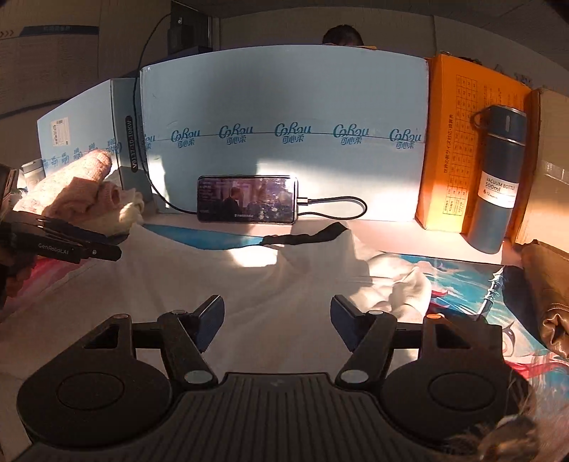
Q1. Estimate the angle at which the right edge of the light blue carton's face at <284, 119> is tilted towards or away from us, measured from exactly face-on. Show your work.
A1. Normal (right, down, forward): (-0.10, 0.42, -0.90)
Result: Towards by 5°

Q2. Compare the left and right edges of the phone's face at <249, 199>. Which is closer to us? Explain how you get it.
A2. Normal (right, down, forward): (-0.11, 0.11, -0.99)
Result: Right

